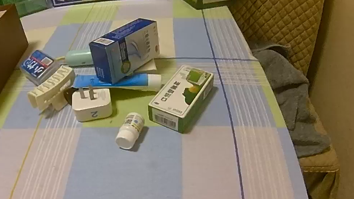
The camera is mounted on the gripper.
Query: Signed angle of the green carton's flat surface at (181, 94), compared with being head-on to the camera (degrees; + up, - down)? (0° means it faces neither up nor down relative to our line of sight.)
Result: 49
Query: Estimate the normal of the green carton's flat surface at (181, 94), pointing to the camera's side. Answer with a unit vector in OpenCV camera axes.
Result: x=0.02, y=-0.74, z=-0.67
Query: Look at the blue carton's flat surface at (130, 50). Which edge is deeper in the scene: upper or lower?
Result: lower
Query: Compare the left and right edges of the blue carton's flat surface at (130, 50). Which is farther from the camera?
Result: right
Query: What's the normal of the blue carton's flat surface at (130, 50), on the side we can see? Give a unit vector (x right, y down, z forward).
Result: x=0.80, y=0.34, z=-0.49
